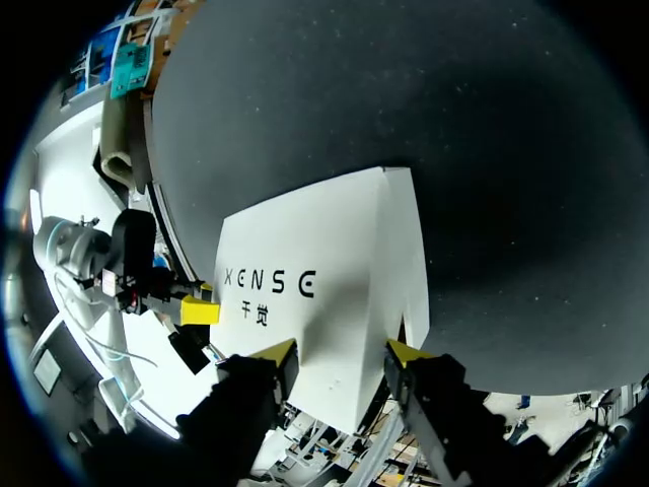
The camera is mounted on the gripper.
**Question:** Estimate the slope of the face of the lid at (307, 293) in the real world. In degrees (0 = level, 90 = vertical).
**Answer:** 37°

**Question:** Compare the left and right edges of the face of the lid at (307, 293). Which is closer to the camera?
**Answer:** the right edge

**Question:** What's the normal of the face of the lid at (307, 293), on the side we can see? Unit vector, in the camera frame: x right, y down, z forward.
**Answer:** (-0.63, -0.22, -0.74)

